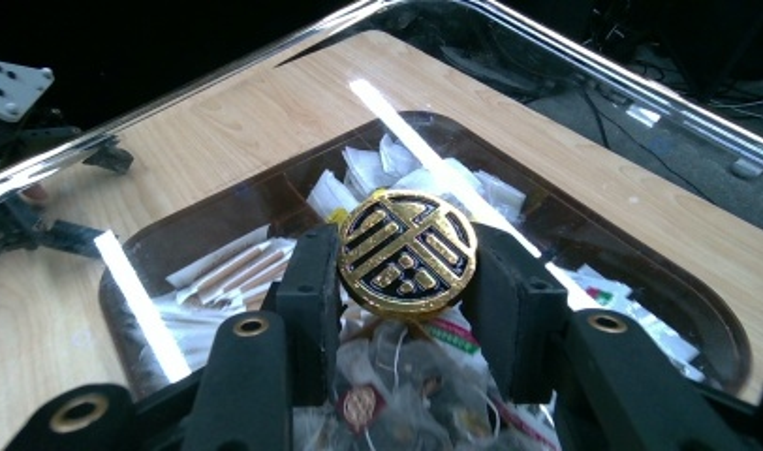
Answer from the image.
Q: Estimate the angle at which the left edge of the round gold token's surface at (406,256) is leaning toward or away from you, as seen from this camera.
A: Away from me by 4°
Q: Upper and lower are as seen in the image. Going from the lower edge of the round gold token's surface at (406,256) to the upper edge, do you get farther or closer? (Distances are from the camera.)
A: Farther
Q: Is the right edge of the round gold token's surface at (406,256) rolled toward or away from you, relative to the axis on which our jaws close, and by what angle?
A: Toward me by 9°
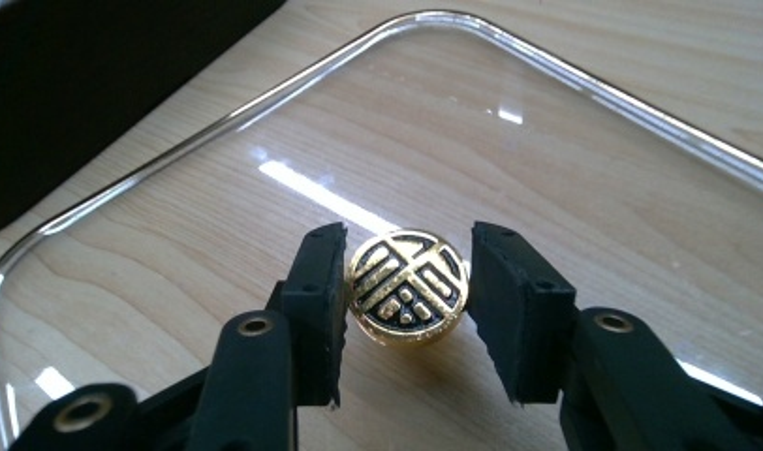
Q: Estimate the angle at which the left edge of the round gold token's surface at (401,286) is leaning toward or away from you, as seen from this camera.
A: Away from me by 6°
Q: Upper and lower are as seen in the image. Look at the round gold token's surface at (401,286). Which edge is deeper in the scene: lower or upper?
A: The upper edge
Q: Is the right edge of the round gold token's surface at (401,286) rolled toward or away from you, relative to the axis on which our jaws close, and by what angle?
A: Toward me by 10°
